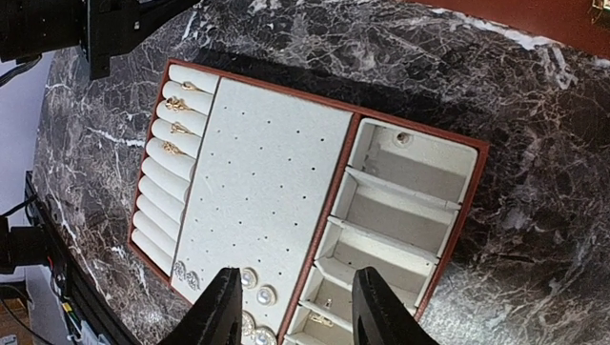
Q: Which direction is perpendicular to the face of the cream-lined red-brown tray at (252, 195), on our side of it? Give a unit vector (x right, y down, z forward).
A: (-0.50, 0.00, -0.87)
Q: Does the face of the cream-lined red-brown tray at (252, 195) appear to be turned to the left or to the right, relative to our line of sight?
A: Left.
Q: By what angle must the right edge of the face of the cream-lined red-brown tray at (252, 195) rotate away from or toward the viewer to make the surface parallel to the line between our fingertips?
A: Turn it away from the viewer by 31 deg.
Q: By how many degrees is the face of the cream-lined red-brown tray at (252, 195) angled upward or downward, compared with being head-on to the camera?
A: Down by 4 deg.
